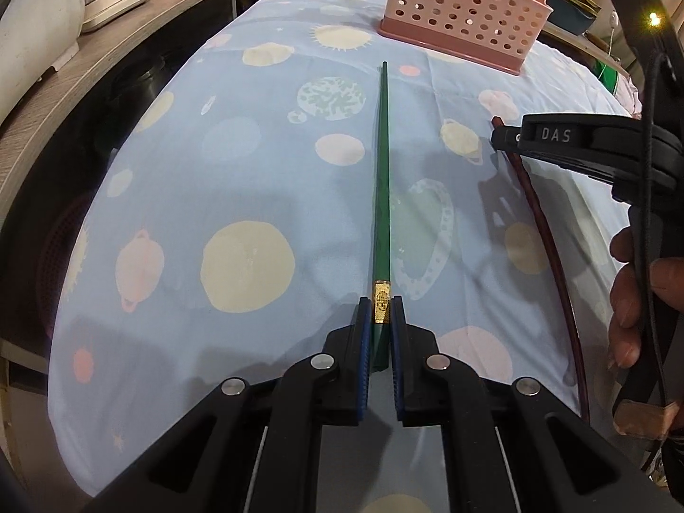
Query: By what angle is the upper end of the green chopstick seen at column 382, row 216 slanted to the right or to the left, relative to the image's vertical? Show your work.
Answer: Ends: upper column 383, row 61; lower column 380, row 370
Result: to the right by 1 deg
